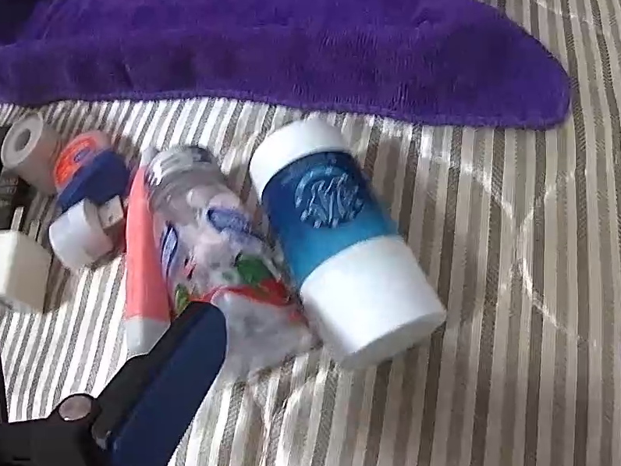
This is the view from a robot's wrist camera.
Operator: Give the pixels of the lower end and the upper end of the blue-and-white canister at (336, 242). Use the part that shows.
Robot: (394, 355) and (283, 126)
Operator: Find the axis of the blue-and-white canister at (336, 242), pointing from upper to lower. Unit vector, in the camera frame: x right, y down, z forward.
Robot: x=0.37, y=0.82, z=-0.43
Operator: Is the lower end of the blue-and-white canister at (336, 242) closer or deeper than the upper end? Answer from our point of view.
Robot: Closer.
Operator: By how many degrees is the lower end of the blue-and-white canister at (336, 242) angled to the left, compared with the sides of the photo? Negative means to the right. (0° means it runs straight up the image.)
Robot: -26
